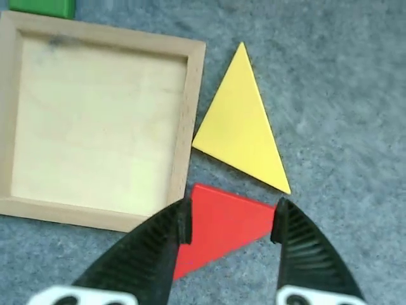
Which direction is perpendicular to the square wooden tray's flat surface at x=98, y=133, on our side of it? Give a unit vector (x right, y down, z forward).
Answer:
(-0.03, 0.09, -1.00)
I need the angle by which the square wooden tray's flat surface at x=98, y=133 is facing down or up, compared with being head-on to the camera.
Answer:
2 deg down
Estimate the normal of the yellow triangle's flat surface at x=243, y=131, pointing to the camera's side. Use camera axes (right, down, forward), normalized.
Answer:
(-0.04, 0.08, -1.00)
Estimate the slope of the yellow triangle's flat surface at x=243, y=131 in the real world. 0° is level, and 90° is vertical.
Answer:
1 deg
